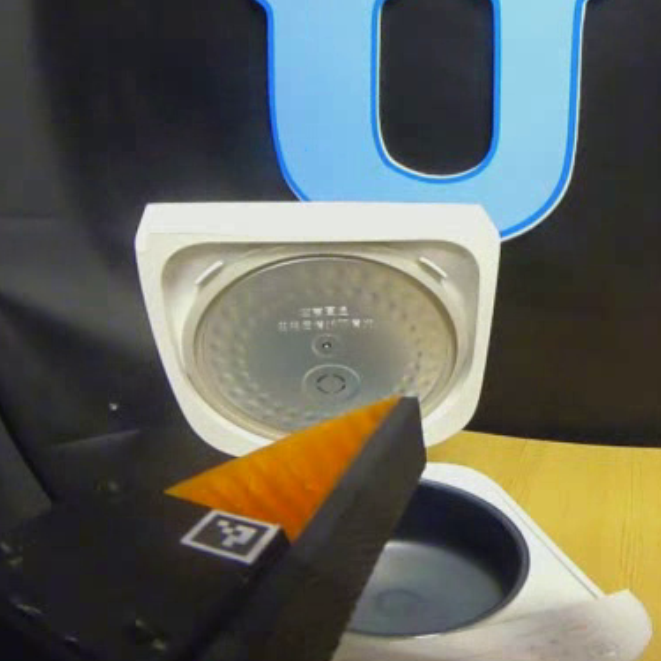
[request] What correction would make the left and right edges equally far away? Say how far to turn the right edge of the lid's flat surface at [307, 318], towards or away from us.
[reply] turn it 8° towards us
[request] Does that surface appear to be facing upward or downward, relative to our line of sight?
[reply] down
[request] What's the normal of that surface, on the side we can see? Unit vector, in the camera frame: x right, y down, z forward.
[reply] [0.15, 0.61, -0.78]
